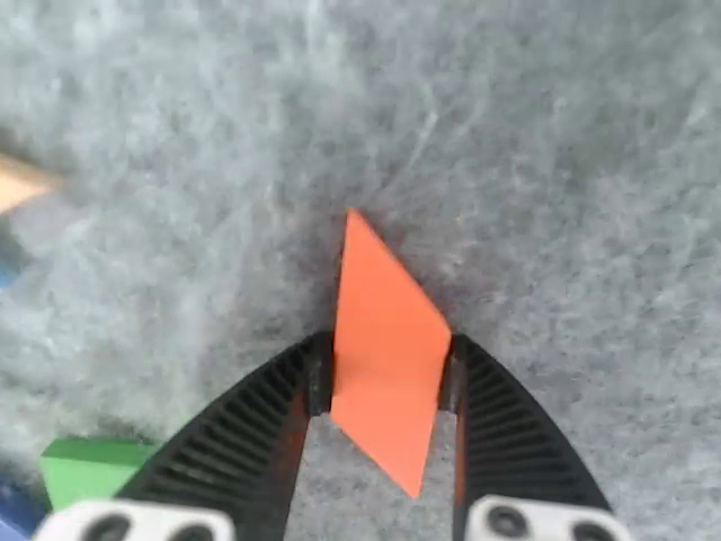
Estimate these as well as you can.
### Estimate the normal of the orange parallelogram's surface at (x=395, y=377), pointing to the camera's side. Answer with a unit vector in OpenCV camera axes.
[-0.14, 0.34, -0.93]

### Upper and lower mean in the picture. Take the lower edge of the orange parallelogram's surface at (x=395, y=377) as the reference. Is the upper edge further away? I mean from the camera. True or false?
False

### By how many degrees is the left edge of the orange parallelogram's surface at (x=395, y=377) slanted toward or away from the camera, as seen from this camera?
Away by 5°

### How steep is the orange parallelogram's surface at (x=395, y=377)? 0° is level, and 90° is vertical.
7°

